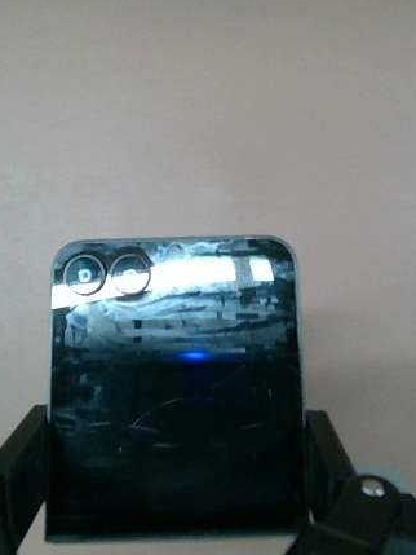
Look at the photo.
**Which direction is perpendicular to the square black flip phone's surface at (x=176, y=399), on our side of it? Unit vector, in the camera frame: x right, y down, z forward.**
(0.00, -0.16, -0.99)

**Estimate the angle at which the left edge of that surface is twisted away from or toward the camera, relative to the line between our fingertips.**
toward by 1°

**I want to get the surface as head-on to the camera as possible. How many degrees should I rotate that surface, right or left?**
turn it right by 3°

